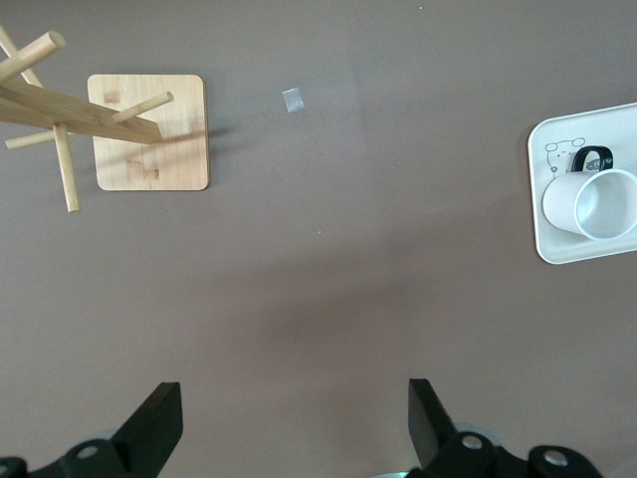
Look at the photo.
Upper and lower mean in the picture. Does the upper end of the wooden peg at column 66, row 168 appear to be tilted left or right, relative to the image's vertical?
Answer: Left
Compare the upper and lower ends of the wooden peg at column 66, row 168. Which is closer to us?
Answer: The lower end
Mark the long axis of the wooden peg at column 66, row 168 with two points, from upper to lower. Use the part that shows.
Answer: column 59, row 123 and column 73, row 211
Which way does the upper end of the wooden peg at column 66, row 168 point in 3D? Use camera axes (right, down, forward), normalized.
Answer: x=-0.25, y=-0.95, z=0.16
